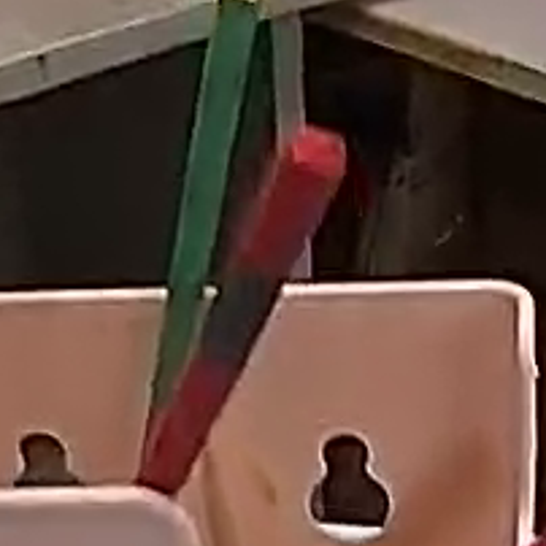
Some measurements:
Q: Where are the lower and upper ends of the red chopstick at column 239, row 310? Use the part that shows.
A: column 151, row 491 and column 329, row 131
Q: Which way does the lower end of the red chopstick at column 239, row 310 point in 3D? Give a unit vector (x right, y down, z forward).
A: (-0.33, 0.66, 0.67)
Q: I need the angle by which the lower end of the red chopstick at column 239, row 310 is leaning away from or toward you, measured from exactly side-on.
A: 45° away.
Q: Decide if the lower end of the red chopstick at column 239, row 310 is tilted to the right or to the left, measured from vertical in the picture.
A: Left.
